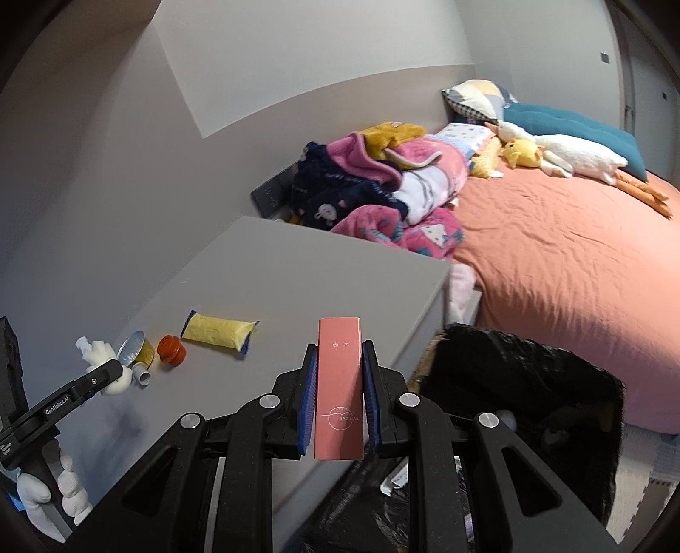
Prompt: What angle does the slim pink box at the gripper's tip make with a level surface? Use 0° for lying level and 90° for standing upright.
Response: 7°

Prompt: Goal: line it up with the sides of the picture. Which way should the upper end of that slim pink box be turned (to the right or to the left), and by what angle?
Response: Turn it left by 2°

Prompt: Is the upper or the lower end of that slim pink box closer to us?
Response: Lower

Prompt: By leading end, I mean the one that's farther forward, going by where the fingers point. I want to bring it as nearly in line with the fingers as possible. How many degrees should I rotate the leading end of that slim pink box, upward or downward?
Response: Turn it down by 39°

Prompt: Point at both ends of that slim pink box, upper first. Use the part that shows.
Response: (342,317) and (336,460)

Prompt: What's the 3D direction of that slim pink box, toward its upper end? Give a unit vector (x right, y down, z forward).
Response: x=0.04, y=-0.79, z=0.61

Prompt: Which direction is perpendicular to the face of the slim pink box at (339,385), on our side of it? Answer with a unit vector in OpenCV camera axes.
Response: x=-0.16, y=-0.61, z=-0.77

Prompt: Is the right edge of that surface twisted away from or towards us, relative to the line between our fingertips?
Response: Towards

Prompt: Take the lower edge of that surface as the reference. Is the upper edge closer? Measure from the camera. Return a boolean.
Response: False

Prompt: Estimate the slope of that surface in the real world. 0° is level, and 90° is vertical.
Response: 10°

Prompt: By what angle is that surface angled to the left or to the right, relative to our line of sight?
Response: Left by 10°

